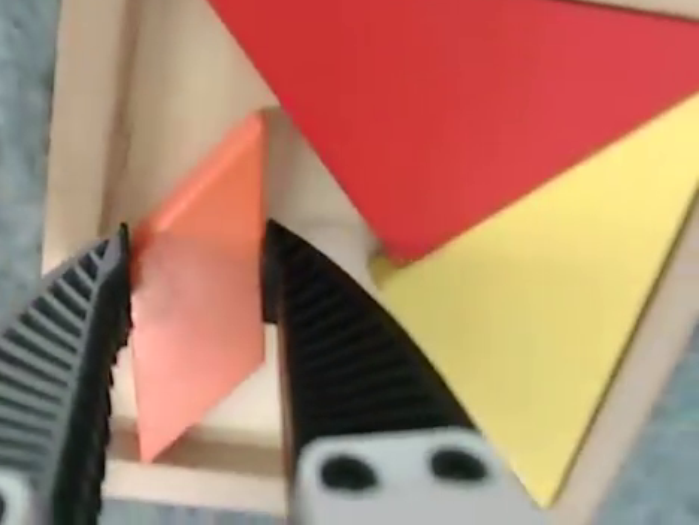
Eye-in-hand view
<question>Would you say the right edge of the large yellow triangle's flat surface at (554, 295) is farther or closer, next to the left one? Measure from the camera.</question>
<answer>Farther.</answer>
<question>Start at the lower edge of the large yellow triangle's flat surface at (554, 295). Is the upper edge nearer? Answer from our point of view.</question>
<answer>Yes.</answer>
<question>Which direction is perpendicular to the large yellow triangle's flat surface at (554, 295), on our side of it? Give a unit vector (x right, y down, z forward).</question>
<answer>[0.17, 0.50, -0.85]</answer>
